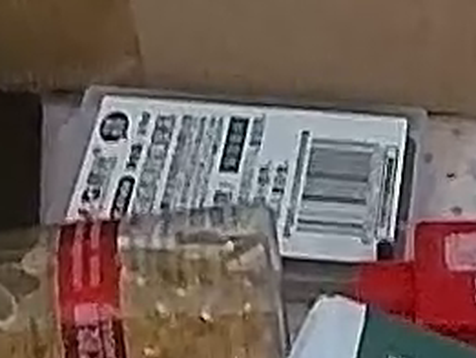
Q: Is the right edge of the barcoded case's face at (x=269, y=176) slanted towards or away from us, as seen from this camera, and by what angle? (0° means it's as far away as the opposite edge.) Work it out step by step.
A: Normal (right, down, forward): x=-0.08, y=-0.63, z=-0.77
Result: towards by 5 deg
